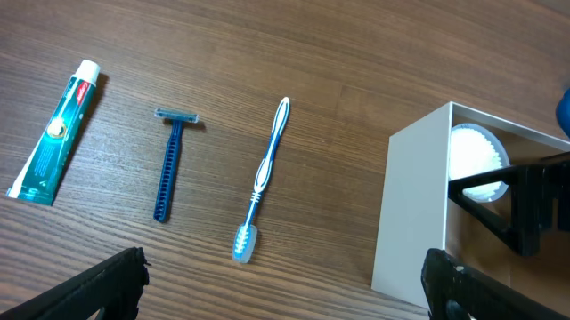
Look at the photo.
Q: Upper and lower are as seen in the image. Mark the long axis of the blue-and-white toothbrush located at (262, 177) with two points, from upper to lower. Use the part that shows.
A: (287, 97) and (237, 261)
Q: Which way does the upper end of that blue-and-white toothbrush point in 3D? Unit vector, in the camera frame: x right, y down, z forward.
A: x=0.25, y=-0.88, z=0.41
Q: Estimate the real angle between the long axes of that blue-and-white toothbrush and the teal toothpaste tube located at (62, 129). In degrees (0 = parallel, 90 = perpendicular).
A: 13°
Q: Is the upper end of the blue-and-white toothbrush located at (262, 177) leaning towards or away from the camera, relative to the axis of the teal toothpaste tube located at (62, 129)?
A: away
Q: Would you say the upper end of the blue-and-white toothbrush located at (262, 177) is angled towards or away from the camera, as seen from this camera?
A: away
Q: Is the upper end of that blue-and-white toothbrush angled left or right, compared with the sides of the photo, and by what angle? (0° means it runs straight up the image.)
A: right by 17°
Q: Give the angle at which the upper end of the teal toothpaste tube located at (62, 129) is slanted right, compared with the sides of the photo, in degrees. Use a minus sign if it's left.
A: 25
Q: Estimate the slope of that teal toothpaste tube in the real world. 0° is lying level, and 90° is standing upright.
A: 6°
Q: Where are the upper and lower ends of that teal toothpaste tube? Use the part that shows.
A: (92, 62) and (29, 201)
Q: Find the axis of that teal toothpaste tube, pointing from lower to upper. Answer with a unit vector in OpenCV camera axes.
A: x=0.27, y=-0.94, z=0.20
